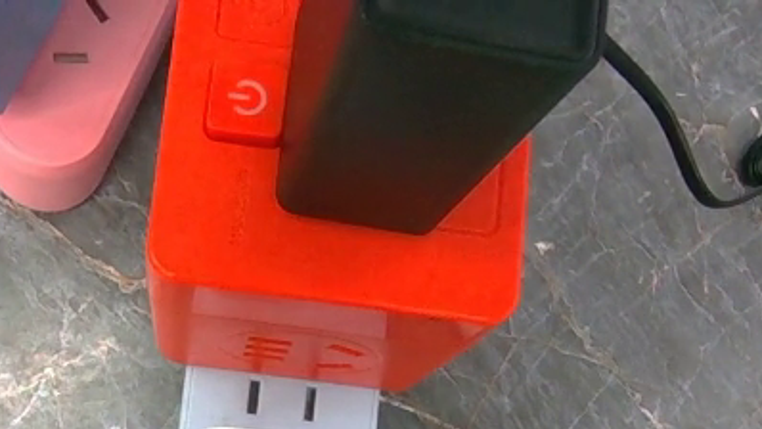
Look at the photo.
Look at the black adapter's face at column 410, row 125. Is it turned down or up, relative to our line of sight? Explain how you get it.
Normal (right, down, forward): x=-0.12, y=0.90, z=-0.43
Result: Down
